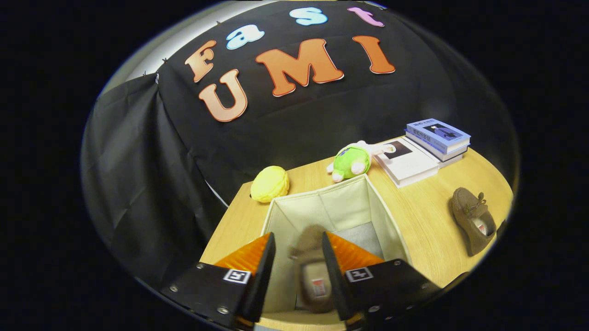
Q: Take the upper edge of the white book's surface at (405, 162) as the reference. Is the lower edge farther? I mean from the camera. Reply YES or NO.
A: NO
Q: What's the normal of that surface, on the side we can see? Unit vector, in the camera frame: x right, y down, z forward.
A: x=-0.42, y=-0.81, z=-0.42
